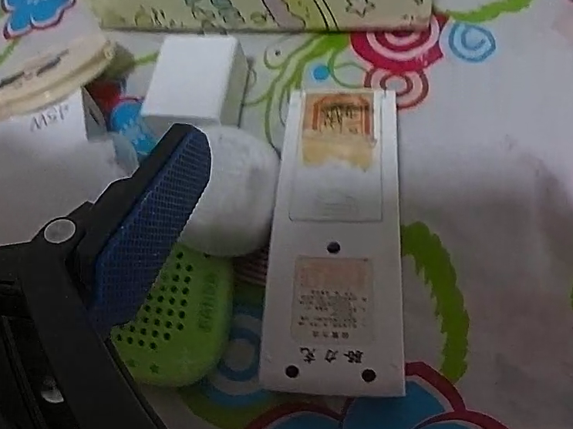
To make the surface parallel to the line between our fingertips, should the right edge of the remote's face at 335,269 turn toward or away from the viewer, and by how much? 0 degrees
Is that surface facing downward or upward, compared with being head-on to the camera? upward
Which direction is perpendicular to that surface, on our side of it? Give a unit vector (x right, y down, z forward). (-0.20, -0.39, -0.90)
